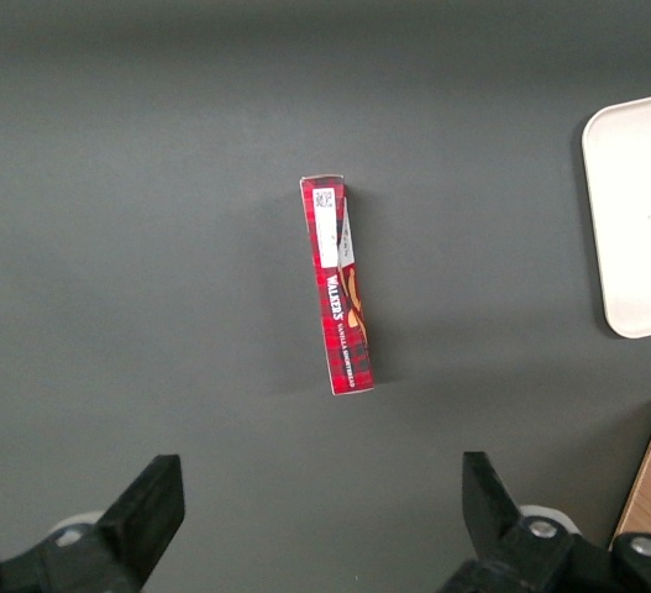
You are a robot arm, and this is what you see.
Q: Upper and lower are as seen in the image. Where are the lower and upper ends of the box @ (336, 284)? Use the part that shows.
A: (353, 392) and (320, 175)
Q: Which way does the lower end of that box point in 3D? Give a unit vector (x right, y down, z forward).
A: x=0.15, y=0.93, z=0.34
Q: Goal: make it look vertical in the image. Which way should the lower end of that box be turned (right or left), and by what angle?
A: turn it left by 9°
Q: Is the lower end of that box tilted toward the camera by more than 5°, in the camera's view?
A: no
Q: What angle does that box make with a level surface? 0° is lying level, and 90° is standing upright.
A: 12°
